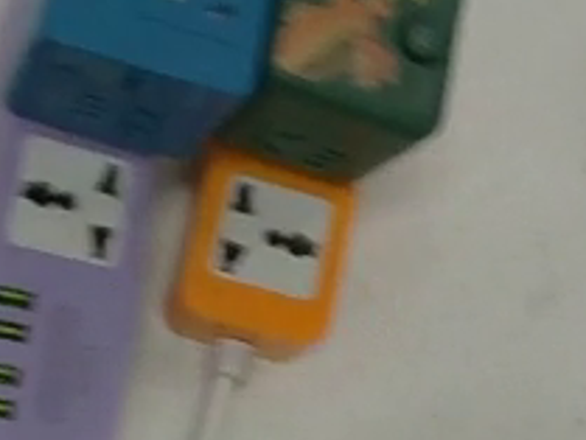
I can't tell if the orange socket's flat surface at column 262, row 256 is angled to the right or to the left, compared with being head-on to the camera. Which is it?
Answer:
To the right.
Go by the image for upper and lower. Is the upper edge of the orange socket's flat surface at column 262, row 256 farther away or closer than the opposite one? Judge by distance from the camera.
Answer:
Farther away.
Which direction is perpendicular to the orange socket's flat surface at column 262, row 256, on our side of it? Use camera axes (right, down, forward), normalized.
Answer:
x=0.29, y=-0.19, z=-0.94
